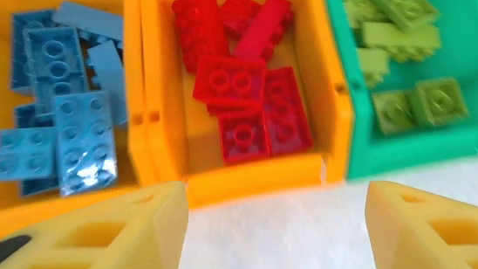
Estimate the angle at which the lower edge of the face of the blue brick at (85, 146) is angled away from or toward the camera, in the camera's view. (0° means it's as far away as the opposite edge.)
Away by 7°
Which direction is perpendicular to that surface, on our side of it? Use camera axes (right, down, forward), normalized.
(0.15, 0.10, -0.98)
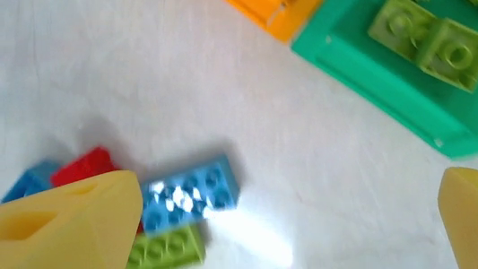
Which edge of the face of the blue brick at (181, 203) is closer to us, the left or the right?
Right
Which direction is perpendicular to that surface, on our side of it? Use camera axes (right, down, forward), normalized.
(-0.15, 0.27, -0.95)
